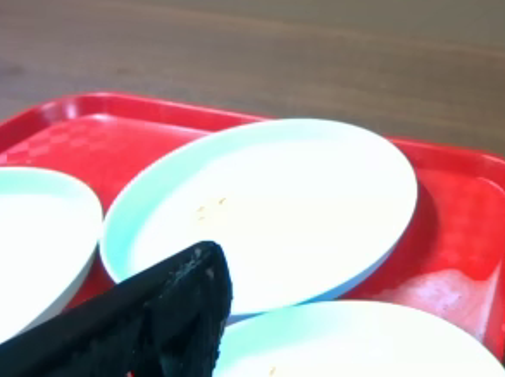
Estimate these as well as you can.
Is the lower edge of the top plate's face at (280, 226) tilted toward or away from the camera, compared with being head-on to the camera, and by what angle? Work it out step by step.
Normal (right, down, forward): [-0.15, -0.79, -0.59]
Result: toward by 49°

